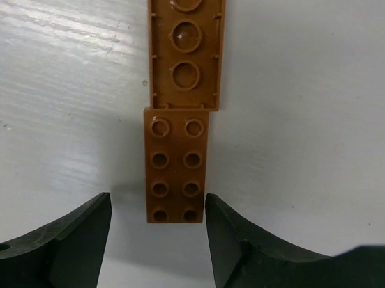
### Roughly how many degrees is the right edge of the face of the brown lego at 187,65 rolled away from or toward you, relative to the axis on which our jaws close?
1° toward

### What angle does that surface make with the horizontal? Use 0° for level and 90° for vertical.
3°

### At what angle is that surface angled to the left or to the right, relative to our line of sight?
2° right

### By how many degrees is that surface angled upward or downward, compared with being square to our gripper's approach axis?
27° up

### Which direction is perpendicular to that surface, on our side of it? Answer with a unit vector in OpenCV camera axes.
(0.05, 0.31, -0.95)

